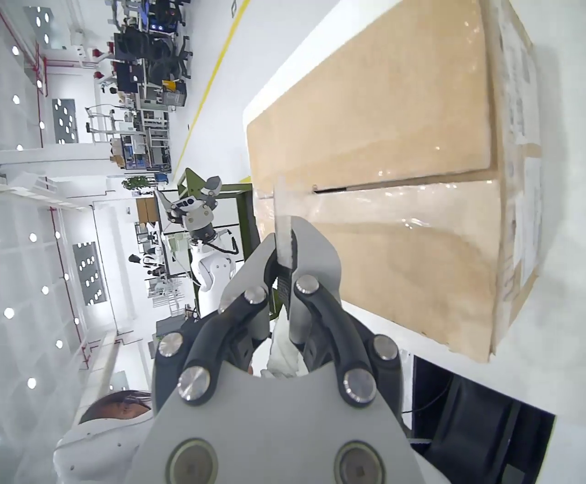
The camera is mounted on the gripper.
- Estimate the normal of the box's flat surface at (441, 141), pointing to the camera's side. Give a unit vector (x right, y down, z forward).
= (-0.81, 0.24, -0.54)
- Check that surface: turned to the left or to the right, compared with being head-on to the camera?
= Left.
